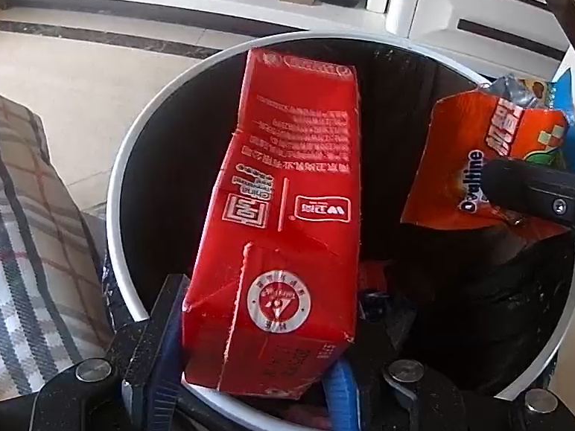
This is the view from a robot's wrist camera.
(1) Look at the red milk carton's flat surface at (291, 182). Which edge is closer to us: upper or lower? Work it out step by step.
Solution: Normal (right, down, forward): [0.12, -0.56, -0.82]
Result: lower
